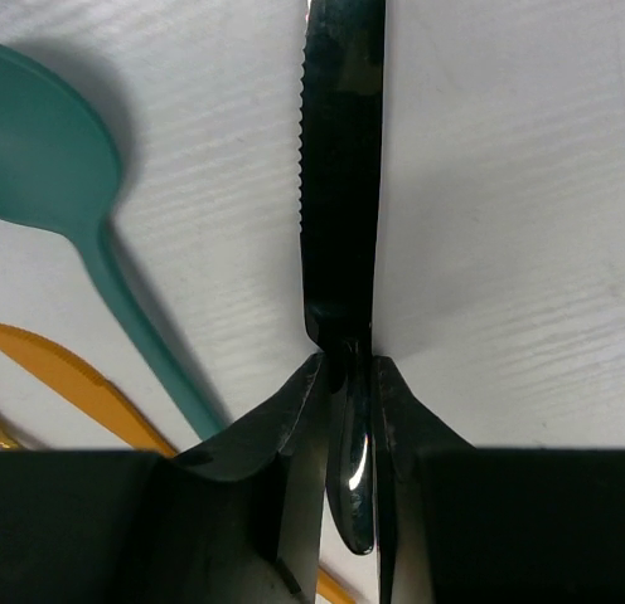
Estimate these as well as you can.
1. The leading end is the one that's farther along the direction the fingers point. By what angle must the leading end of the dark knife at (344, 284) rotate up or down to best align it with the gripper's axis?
turn it 69° down
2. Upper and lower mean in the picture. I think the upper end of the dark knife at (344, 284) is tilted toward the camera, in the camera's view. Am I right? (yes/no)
yes
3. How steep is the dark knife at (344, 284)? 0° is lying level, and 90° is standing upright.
2°
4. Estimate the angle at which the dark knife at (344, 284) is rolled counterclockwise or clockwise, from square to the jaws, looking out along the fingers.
0°
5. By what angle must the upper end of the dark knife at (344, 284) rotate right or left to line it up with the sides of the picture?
turn it 2° right
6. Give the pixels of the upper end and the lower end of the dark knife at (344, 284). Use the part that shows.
(335, 0) and (353, 553)
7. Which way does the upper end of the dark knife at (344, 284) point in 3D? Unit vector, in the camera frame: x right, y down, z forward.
x=-0.06, y=-0.88, z=-0.47
